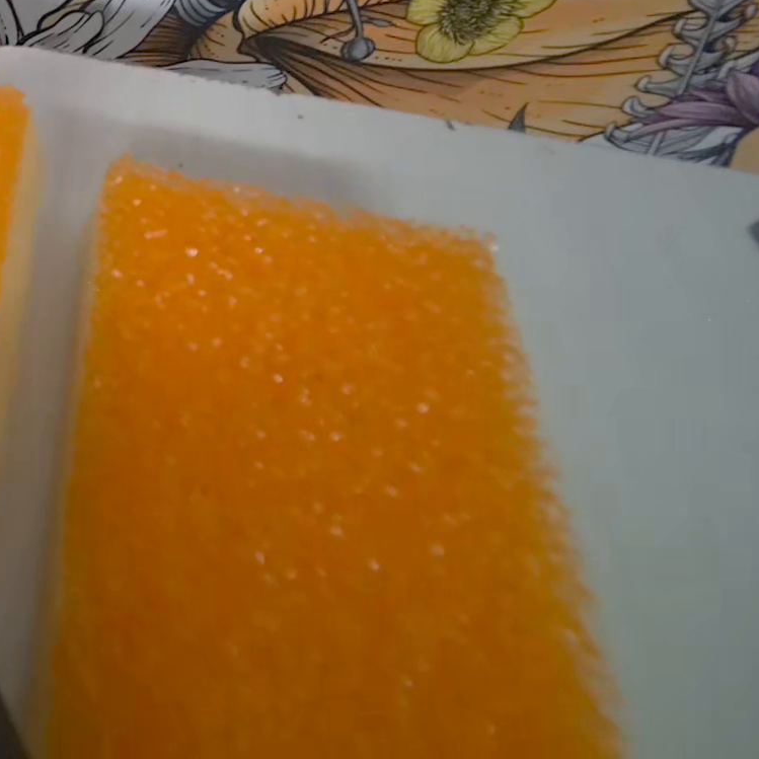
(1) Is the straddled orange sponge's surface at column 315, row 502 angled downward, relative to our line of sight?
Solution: no
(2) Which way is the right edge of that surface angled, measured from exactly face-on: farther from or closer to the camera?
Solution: farther from the camera
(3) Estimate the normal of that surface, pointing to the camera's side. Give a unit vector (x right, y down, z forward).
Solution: [0.47, -0.40, -0.79]
